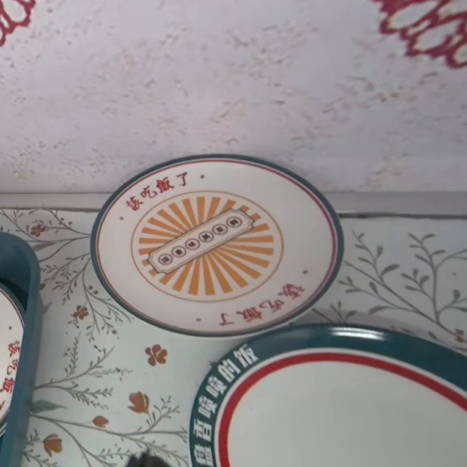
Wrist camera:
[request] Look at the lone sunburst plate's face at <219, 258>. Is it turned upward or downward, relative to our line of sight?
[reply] upward
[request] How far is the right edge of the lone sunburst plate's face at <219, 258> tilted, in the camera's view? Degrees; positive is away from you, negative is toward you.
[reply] 1
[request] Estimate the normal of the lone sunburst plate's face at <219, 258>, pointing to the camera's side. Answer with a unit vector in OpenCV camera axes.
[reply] [0.03, -0.59, -0.80]
